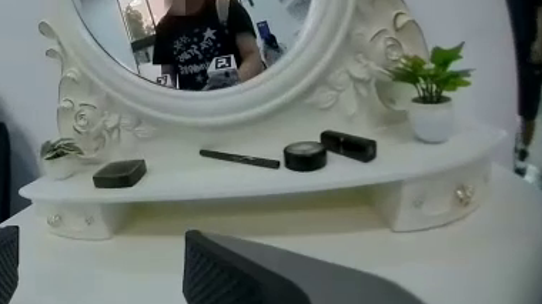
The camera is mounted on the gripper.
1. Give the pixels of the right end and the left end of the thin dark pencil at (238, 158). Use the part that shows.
(279, 164) and (200, 153)
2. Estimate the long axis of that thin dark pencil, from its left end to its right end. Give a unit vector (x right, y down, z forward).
[0.86, 0.08, -0.51]
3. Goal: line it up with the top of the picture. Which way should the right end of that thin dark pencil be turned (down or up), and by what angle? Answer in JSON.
{"turn": "up", "degrees": 8}
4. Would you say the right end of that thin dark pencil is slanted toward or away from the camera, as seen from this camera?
toward
